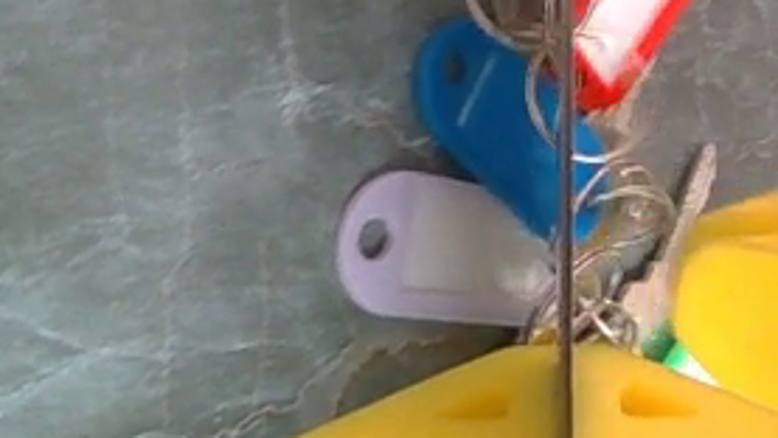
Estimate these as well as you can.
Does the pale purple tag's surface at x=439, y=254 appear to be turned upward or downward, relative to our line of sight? Down.
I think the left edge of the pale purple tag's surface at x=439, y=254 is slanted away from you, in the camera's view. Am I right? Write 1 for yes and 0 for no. 0
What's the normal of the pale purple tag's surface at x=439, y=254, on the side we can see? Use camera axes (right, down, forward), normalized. [0.61, 0.17, -0.77]
